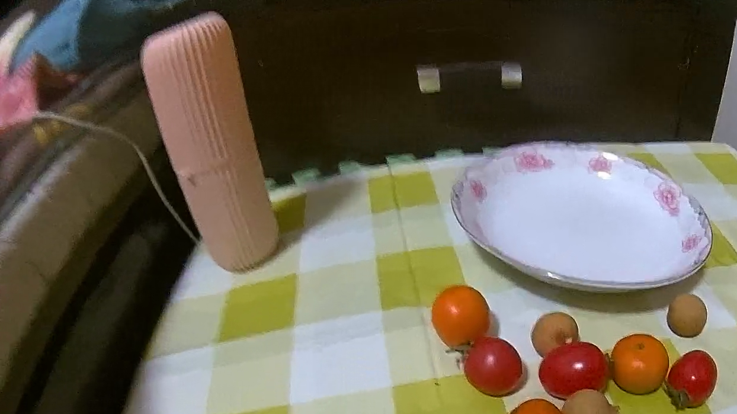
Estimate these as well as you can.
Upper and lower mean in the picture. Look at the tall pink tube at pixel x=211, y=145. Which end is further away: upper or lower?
lower
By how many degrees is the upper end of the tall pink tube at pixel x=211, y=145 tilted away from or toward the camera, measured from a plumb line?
0°
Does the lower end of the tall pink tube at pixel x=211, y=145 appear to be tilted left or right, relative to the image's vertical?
right
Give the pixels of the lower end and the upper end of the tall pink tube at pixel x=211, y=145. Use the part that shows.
x=256, y=266 and x=177, y=24
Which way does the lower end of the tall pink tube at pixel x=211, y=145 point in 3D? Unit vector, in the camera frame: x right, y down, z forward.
x=0.16, y=0.85, z=0.51
